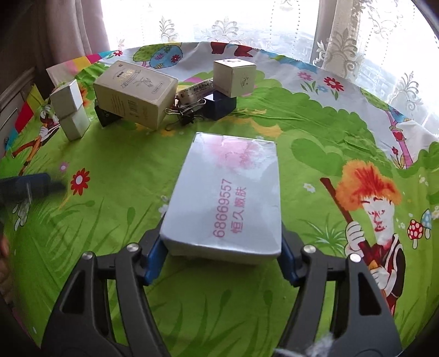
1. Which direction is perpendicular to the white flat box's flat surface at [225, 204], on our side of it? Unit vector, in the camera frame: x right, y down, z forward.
(0.02, -0.58, -0.81)
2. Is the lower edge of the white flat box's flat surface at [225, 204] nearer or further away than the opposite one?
Nearer
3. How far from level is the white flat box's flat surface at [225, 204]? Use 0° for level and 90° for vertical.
2 degrees
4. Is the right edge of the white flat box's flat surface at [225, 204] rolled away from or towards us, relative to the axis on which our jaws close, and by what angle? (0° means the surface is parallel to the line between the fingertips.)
1 degree away from us
